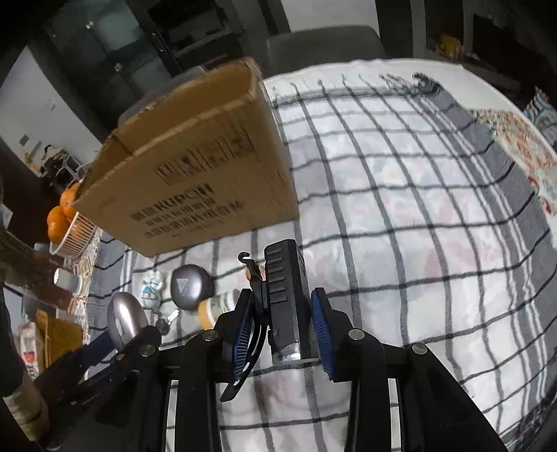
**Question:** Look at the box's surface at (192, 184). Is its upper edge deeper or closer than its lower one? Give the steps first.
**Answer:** Normal (right, down, forward): [0.12, 0.85, -0.52]
Result: closer

